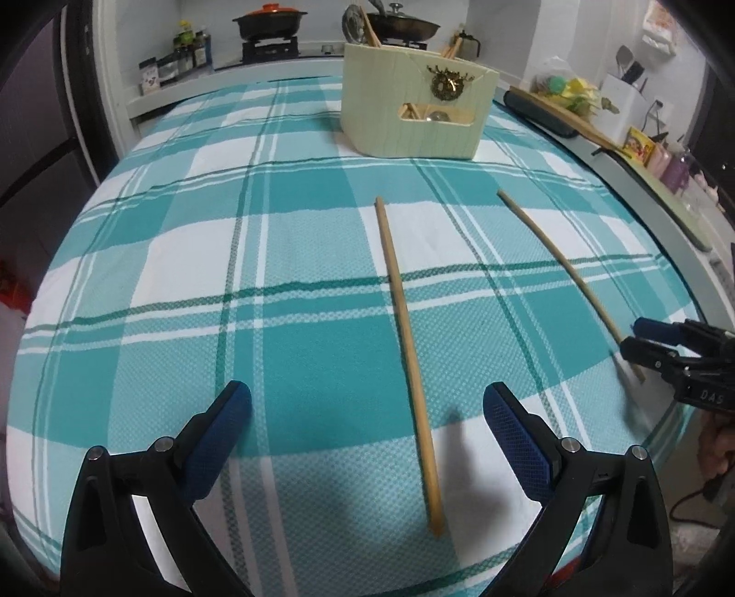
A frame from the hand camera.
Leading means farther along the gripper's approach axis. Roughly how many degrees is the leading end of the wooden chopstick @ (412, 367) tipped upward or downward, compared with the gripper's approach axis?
Upward by 39°
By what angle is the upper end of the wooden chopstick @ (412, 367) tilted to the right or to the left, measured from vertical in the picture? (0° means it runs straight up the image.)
To the left by 10°
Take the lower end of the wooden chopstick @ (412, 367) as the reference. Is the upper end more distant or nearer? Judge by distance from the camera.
More distant
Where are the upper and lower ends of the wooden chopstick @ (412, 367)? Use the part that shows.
(376, 197) and (438, 536)
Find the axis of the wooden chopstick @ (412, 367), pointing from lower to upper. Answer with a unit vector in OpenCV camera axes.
[-0.10, -0.80, 0.59]
